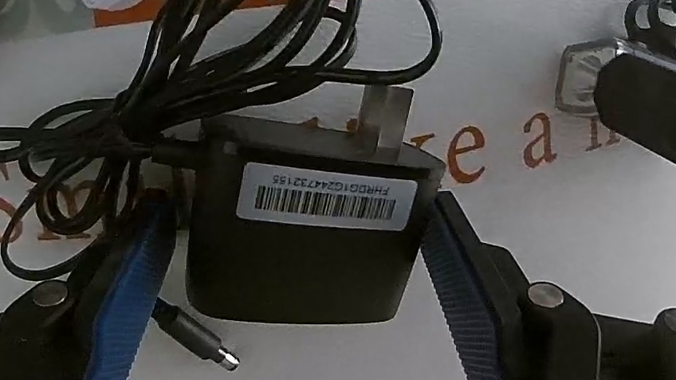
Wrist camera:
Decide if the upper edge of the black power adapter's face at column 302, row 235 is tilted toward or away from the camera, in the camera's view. Toward
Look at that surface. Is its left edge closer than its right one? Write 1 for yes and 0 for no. 1
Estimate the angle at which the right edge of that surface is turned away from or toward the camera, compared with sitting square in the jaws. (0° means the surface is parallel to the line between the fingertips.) 10 deg away
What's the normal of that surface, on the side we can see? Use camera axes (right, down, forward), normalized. x=0.27, y=0.41, z=-0.87
